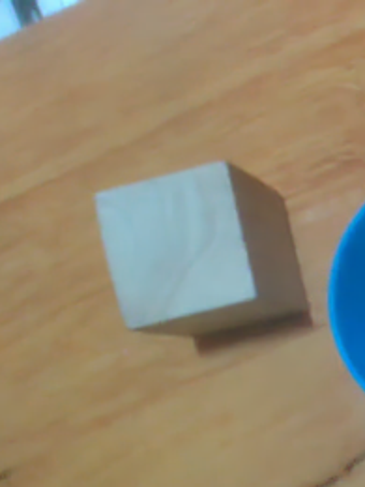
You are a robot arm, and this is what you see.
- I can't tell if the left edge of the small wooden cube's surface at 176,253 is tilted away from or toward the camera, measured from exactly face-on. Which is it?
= Away from the camera
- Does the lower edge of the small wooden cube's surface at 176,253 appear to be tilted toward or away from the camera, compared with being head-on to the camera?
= Toward the camera
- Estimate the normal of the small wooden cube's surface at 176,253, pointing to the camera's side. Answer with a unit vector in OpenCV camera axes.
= x=-0.43, y=-0.15, z=-0.89
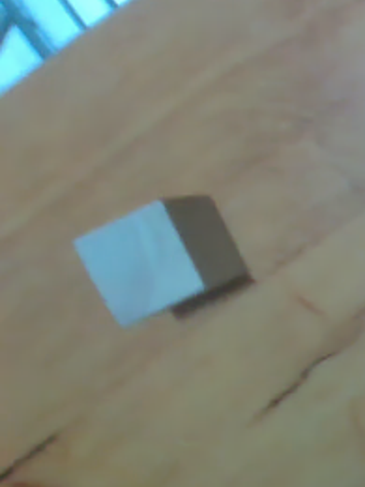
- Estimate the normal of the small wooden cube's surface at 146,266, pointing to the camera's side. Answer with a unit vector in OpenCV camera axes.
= x=-0.43, y=0.11, z=-0.90
